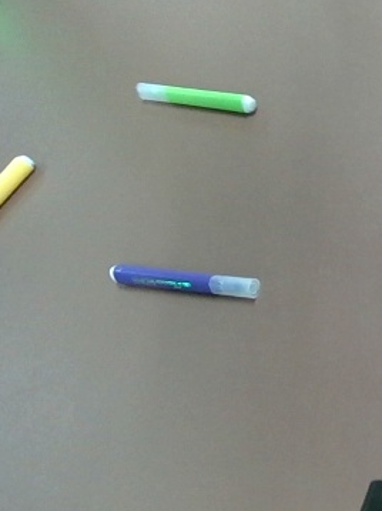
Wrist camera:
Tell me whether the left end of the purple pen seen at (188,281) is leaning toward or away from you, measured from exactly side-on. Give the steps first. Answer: Ends: left (110,273); right (258,289)
Axis, right to left (right, down, forward): x=-0.77, y=-0.06, z=0.64
Result: Away
